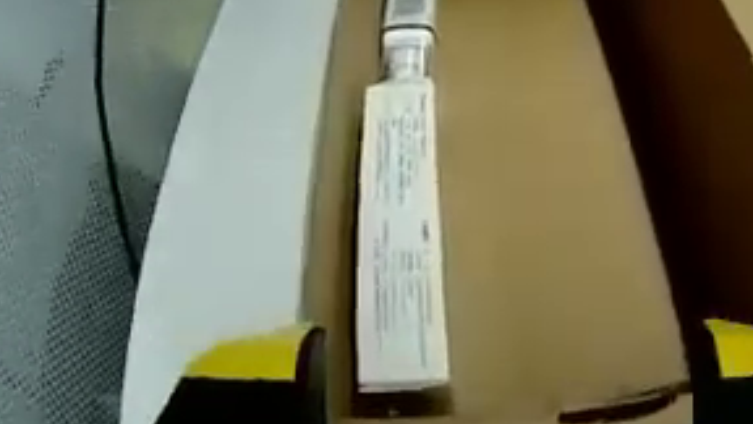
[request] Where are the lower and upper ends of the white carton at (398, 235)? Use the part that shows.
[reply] (401, 391) and (401, 79)
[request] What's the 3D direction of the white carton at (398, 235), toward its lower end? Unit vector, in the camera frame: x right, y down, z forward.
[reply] [-0.04, 0.88, -0.47]
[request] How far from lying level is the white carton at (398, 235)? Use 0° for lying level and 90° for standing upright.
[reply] 1 degree
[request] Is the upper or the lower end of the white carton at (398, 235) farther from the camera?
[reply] Upper
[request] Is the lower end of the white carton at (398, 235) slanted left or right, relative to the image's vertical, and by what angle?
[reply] 0 degrees
